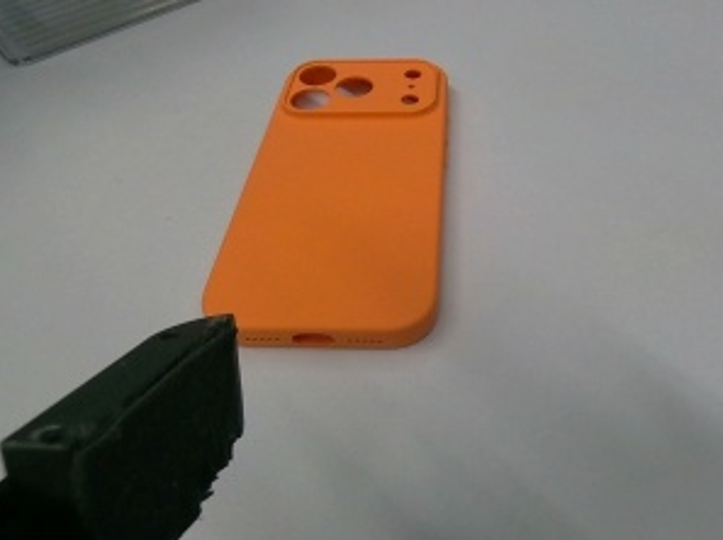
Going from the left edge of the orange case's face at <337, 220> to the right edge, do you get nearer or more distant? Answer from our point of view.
nearer
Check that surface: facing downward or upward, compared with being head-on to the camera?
up
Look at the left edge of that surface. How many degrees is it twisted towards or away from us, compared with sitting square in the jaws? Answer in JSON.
{"direction": "away", "degrees": 2}
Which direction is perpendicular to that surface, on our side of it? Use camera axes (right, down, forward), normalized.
(-0.15, -0.63, -0.76)
